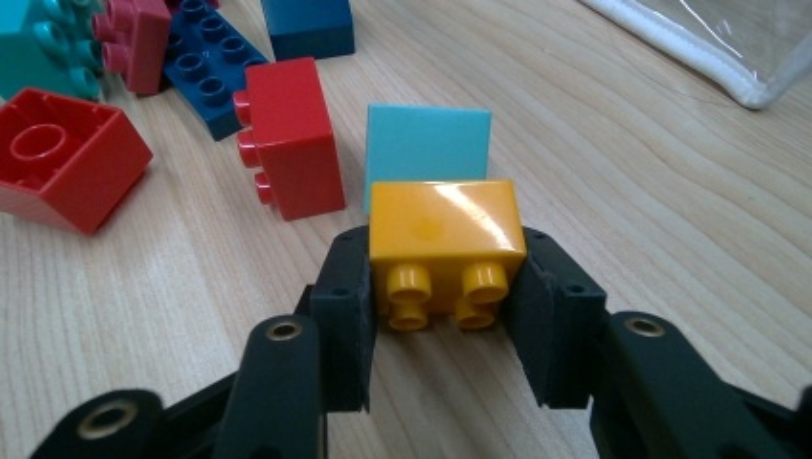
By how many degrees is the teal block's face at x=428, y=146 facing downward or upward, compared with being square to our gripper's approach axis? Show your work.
Normal (right, down, forward): (0.10, 0.14, -0.99)
Fingers: (-0.01, -0.31, 0.95)
Result: Upward by 10°.
